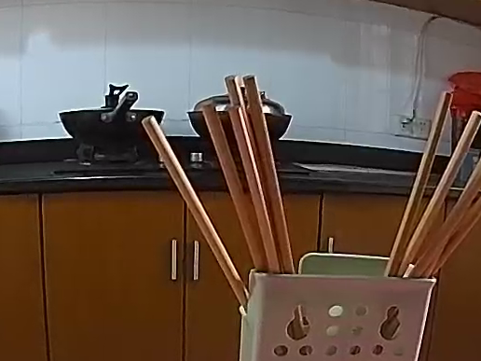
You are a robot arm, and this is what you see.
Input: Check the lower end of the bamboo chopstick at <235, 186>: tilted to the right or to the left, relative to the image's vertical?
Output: to the right
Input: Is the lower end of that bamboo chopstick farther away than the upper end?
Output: yes
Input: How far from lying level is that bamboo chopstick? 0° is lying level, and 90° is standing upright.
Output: 61 deg
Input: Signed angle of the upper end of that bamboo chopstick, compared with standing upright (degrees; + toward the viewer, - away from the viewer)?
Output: 23
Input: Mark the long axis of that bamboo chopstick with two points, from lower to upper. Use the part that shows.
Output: <262, 268> and <207, 106>
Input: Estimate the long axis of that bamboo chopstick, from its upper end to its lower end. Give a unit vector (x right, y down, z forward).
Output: x=0.28, y=0.86, z=0.42
